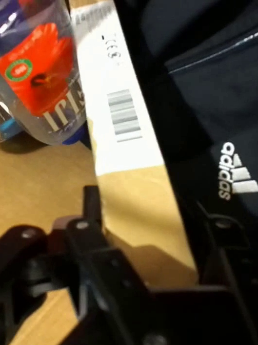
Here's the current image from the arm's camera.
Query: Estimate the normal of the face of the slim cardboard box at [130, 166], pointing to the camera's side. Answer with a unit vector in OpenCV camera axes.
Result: (-0.15, -0.42, -0.89)
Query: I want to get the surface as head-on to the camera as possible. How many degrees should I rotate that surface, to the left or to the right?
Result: turn it to the right by 9 degrees
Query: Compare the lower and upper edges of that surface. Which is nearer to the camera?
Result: the lower edge
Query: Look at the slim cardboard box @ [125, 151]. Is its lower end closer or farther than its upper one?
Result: closer
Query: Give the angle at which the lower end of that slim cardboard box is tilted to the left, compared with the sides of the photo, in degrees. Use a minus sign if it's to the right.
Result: -15
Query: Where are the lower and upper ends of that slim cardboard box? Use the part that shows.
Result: [162, 292] and [87, 6]
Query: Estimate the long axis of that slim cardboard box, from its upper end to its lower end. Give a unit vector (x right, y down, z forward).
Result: (0.22, 0.87, -0.45)
